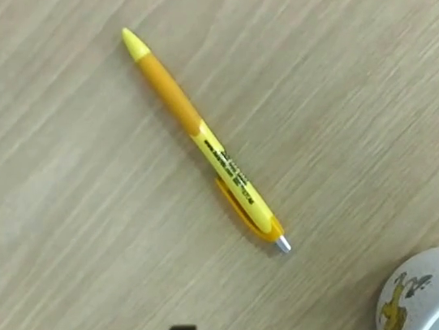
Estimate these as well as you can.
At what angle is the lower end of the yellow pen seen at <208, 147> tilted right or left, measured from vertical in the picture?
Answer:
Right by 35°.
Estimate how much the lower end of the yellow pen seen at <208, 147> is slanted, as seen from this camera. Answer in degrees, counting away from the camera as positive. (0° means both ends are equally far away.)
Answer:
3
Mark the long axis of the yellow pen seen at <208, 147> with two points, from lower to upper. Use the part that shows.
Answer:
<285, 254> and <124, 28>
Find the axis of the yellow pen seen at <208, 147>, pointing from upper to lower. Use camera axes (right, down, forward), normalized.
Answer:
[0.58, 0.81, 0.08]
